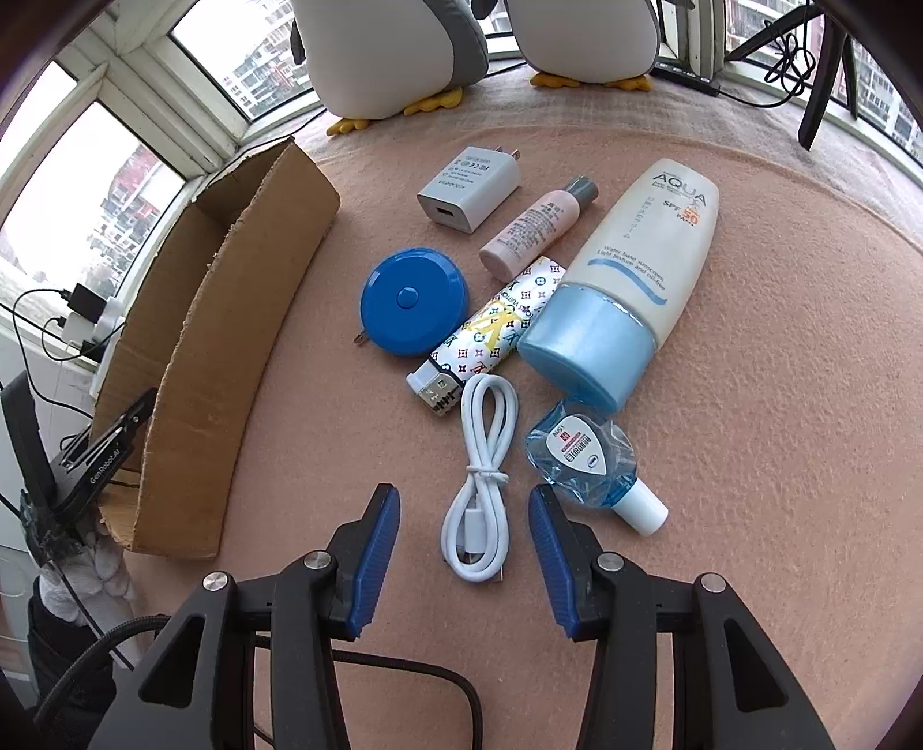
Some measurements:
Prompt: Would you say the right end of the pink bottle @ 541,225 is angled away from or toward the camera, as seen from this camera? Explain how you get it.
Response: Ends: right 594,182; left 489,271
Axis, left to right (right, down, forward): x=0.69, y=-0.71, z=0.13
Result: away

